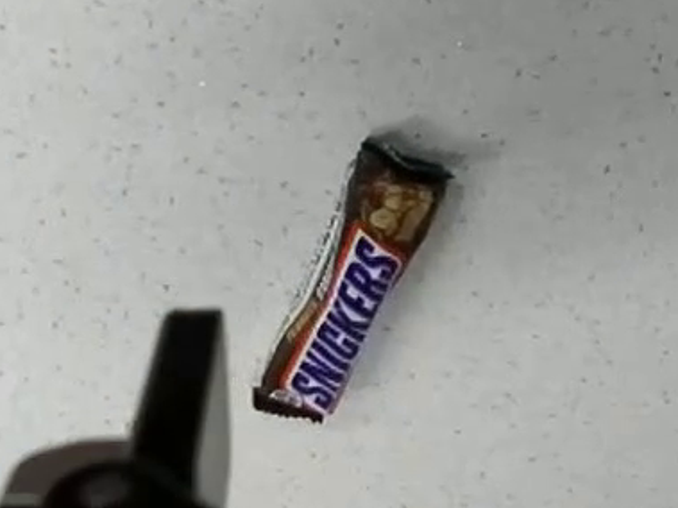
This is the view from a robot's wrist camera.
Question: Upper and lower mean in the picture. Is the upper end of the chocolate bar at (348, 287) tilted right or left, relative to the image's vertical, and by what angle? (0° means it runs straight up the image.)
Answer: 26 degrees right

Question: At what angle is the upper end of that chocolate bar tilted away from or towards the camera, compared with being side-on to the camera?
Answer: 27 degrees towards the camera

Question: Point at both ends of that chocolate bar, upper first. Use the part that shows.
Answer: (414, 153) and (281, 421)

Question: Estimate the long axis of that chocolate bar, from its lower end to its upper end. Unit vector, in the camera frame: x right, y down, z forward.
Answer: x=0.39, y=-0.81, z=-0.43

